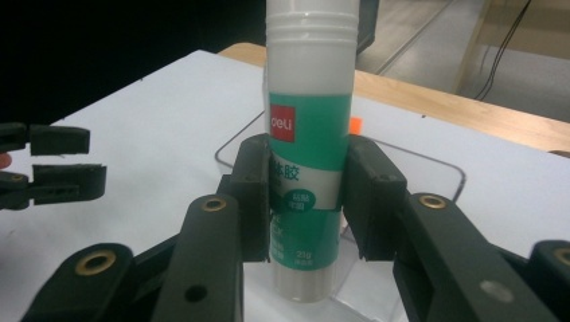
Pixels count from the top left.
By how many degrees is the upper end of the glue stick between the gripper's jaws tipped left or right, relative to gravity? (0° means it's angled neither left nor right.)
Right by 4°.
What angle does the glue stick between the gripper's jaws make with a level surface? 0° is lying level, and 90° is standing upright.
61°.
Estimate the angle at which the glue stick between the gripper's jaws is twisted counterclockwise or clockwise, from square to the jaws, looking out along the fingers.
Clockwise by 1°.
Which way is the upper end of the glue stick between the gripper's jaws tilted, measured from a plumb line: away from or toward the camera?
Away.
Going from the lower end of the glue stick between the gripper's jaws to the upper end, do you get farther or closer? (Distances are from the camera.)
Closer.
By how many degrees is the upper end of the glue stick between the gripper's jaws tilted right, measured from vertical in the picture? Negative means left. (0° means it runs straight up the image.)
3
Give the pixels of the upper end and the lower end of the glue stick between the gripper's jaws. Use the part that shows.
column 316, row 0 and column 300, row 301
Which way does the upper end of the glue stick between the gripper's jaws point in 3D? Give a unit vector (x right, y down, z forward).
[0.03, -0.96, -0.27]
